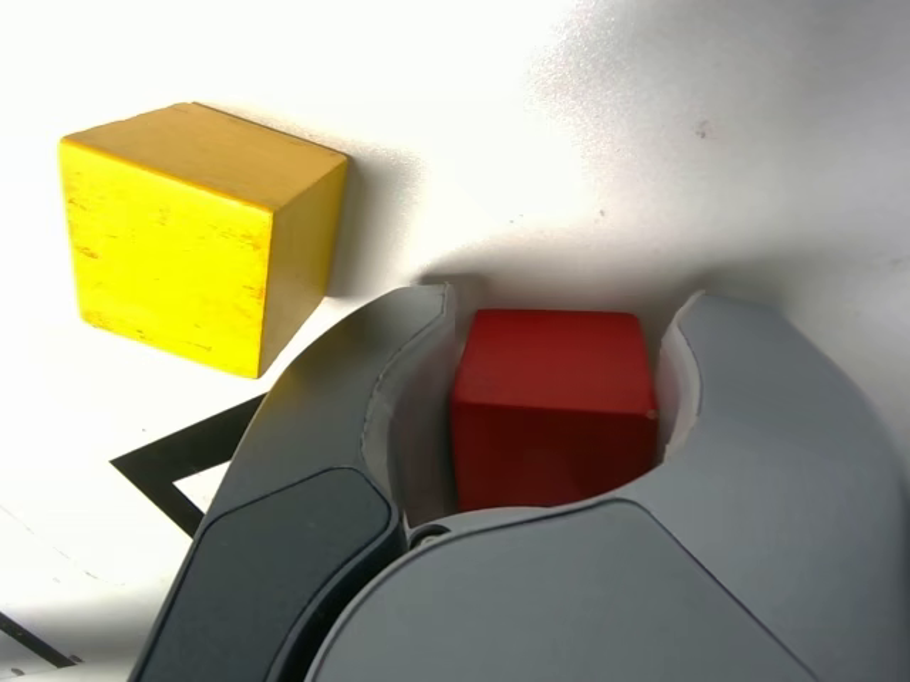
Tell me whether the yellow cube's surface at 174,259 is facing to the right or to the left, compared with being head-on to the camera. left
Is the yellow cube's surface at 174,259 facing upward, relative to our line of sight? no
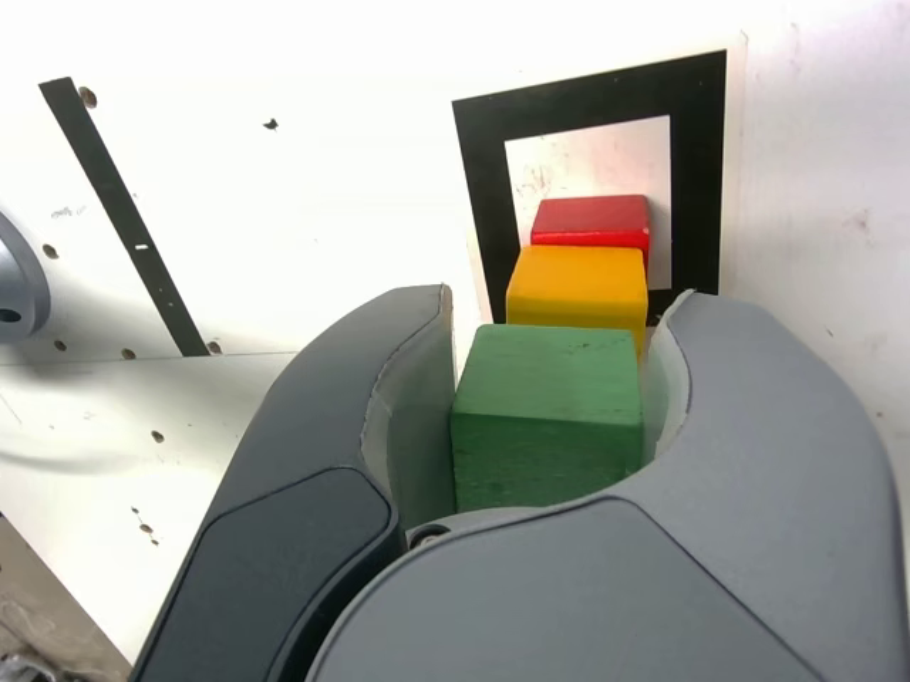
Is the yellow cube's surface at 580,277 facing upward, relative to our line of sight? yes
